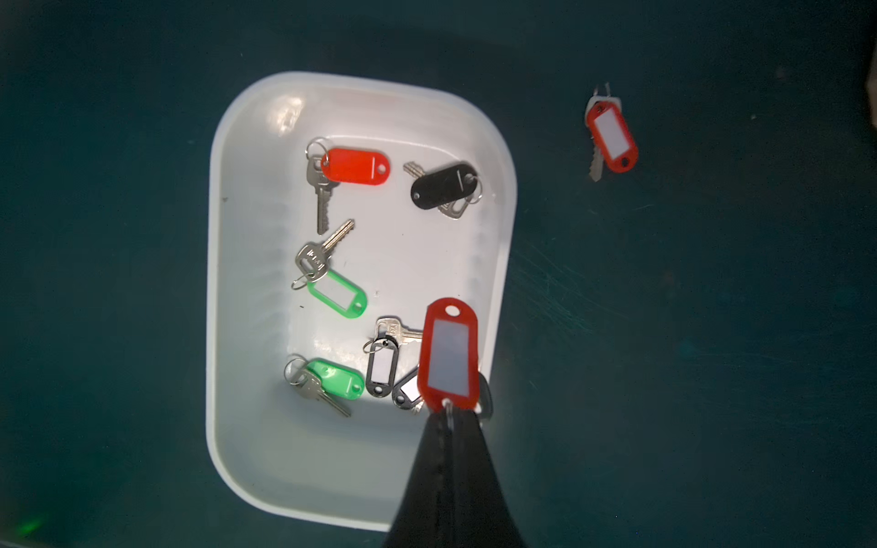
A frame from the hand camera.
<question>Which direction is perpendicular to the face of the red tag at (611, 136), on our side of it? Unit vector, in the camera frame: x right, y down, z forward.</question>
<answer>(-0.02, 0.22, -0.98)</answer>
